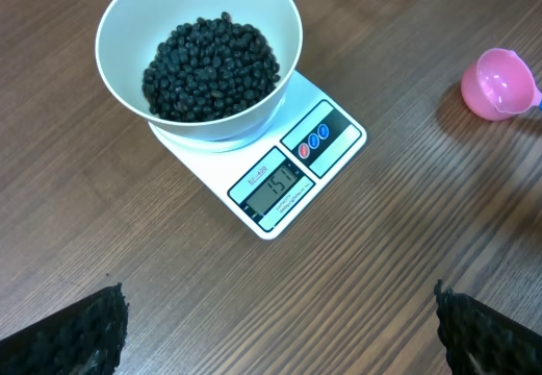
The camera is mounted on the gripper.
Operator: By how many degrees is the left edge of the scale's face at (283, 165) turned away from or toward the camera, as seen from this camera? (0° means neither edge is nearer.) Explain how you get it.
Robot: Normal (right, down, forward): x=0.03, y=-0.24, z=-0.97
Result: Toward by 4°.
